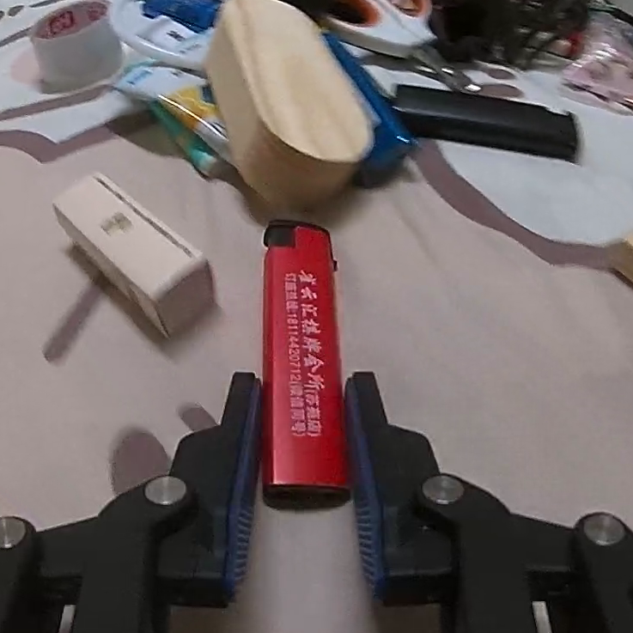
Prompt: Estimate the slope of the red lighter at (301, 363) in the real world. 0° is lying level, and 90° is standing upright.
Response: 1 deg

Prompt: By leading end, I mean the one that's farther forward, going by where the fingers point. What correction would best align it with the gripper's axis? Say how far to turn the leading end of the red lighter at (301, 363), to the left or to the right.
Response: turn it to the right by 1 deg

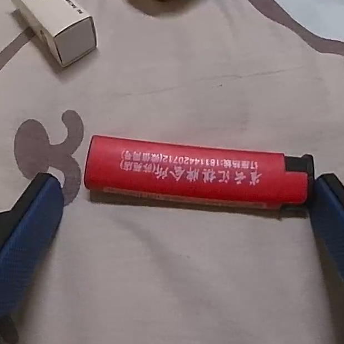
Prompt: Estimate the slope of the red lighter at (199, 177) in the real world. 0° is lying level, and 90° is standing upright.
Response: 1 deg

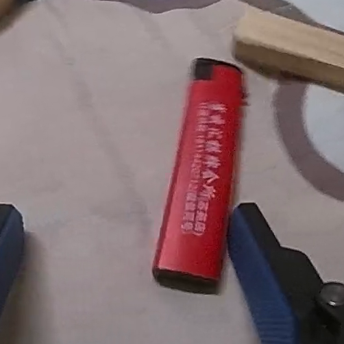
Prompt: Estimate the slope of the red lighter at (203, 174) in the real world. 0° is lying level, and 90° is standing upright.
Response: 2 deg

